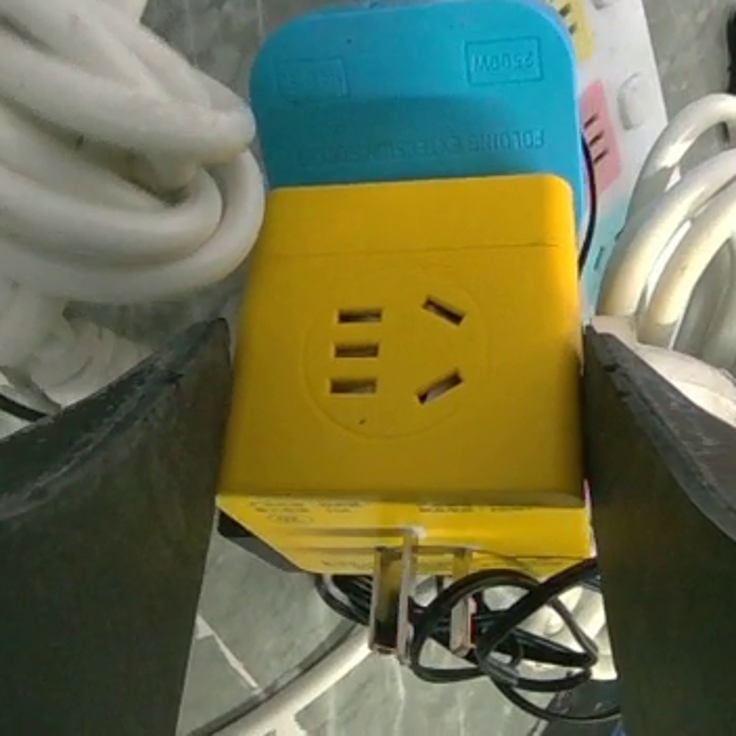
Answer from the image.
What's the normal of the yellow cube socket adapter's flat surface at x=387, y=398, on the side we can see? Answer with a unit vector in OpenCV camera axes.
[-0.12, -0.33, -0.94]
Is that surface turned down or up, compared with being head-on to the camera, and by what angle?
Up by 17 degrees
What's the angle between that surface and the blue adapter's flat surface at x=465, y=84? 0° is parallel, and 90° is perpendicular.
33 degrees
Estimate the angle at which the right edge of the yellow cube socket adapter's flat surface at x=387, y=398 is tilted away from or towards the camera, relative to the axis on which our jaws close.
Towards by 3 degrees
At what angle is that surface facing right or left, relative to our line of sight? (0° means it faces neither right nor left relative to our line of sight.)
Left by 6 degrees
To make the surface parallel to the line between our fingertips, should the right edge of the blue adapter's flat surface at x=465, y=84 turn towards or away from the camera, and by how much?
Turn it away from the camera by 6 degrees
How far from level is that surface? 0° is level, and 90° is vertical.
53 degrees
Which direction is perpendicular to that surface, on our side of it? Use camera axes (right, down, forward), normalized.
[-0.18, 0.23, -0.96]
